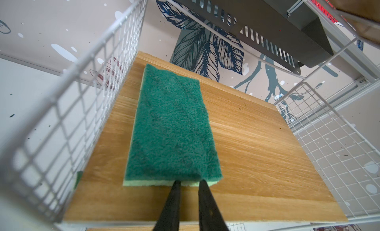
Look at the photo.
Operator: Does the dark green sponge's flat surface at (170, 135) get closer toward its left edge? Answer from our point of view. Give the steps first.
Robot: Normal (right, down, forward): (0.37, -0.59, -0.72)
Result: yes
